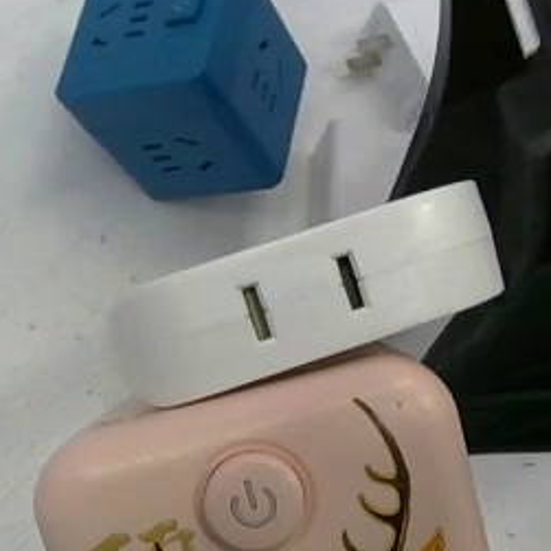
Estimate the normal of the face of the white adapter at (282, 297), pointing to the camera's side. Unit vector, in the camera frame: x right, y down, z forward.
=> (-0.03, -0.02, -1.00)
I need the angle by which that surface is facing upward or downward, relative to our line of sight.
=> 0°
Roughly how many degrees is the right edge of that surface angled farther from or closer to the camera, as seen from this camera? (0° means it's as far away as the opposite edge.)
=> closer by 1°
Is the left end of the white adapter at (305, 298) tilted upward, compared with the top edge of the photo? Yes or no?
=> no
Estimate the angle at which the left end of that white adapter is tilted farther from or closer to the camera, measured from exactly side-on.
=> closer by 1°
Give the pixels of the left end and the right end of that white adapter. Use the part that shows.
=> (118, 365) and (491, 232)
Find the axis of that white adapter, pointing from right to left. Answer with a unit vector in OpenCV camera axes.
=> (-0.94, 0.34, 0.00)
